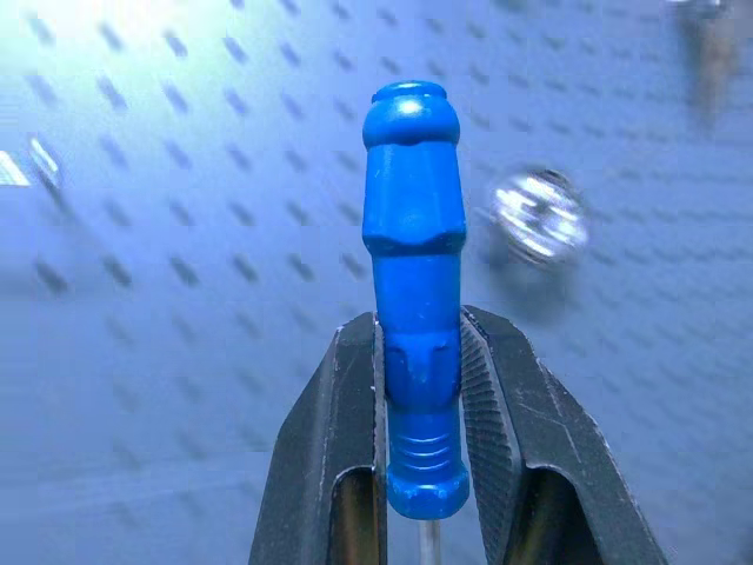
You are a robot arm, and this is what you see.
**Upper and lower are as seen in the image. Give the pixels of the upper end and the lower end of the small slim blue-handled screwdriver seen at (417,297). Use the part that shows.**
(407,82) and (427,519)

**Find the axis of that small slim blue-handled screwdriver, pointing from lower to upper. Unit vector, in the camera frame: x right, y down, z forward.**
x=-0.05, y=-0.99, z=-0.10

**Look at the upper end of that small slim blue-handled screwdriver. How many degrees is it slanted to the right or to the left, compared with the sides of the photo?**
Left by 3°

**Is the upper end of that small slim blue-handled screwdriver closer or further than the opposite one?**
Closer

